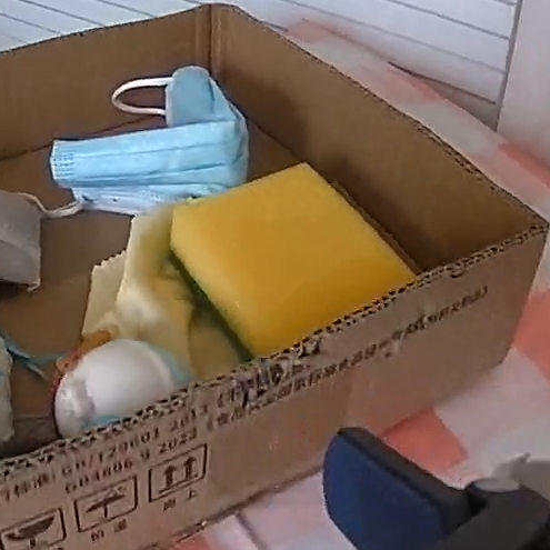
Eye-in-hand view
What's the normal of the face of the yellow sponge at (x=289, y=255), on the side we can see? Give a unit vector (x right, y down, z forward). x=0.11, y=-0.64, z=-0.76
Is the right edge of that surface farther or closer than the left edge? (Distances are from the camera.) farther
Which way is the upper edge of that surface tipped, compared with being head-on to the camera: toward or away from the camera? away
